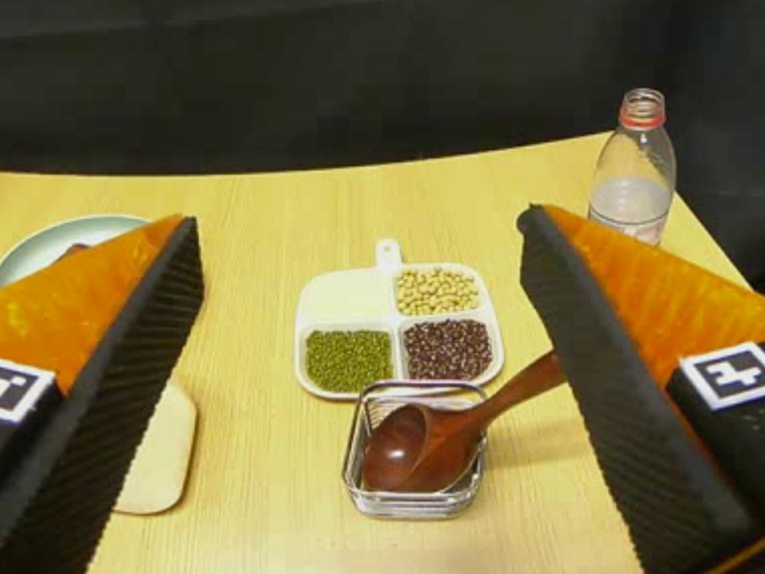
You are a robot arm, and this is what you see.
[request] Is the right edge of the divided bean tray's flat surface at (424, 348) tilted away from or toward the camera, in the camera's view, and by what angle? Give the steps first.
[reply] Normal (right, down, forward): [-0.10, -0.67, -0.73]
Result: toward by 5°
